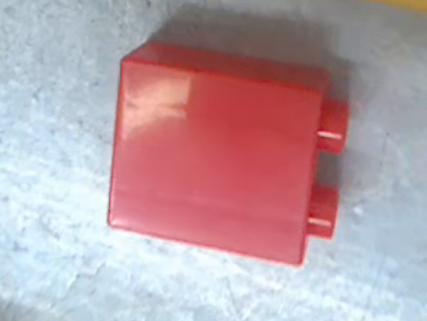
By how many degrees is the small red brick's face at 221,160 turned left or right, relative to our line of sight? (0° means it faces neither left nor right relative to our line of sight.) 14 degrees left.
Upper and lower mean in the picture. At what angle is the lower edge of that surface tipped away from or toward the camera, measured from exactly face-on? 18 degrees away.
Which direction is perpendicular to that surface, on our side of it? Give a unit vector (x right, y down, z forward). [-0.23, 0.31, -0.92]
